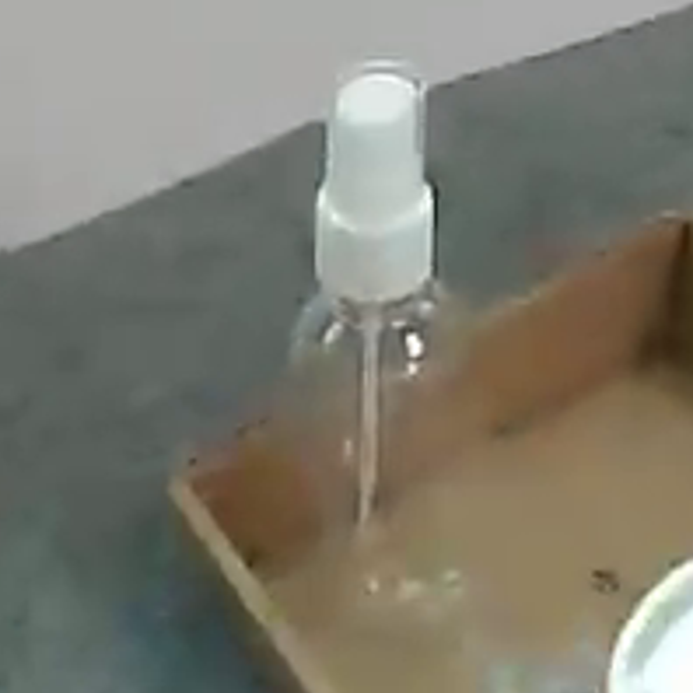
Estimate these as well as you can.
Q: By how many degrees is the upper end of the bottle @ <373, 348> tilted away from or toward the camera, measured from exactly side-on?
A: 53° toward.
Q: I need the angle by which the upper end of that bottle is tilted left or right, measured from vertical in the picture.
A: 1° right.
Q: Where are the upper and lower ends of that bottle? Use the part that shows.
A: <376, 67> and <371, 615>
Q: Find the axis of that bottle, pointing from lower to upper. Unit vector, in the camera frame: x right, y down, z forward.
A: x=-0.01, y=-0.62, z=-0.78
